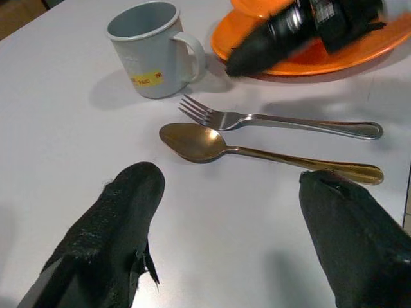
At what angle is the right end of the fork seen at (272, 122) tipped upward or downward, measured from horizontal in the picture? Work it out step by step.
Ends: right (383, 130); left (178, 115)
Result: 4° down.
